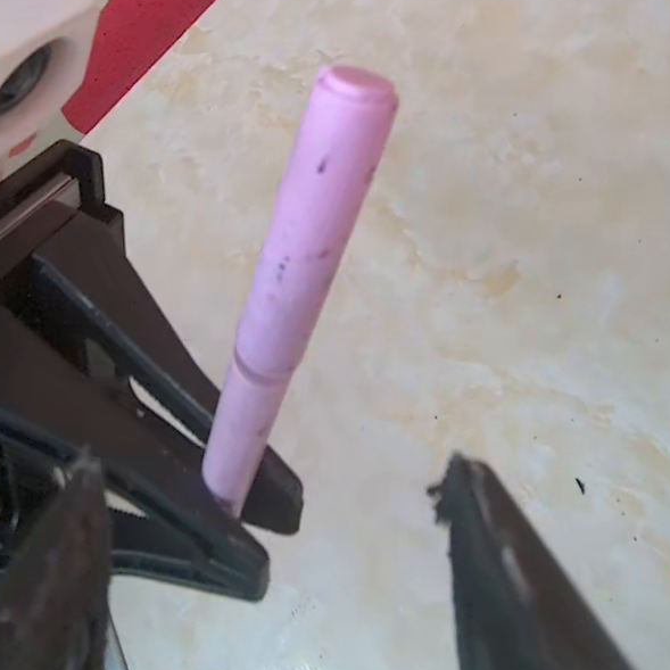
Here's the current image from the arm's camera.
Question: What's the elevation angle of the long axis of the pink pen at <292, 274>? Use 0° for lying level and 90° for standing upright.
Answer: 42°

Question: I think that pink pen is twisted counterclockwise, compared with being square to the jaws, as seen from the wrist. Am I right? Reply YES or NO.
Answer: NO

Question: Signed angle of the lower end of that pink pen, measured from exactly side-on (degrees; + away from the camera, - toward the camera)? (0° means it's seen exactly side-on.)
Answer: 46

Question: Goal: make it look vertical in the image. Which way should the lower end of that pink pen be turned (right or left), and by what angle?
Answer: turn it right by 18°

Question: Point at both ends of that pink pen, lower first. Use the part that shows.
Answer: <216, 506> and <359, 68>

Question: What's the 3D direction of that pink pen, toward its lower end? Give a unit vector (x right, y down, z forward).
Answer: (-0.29, 0.65, 0.70)

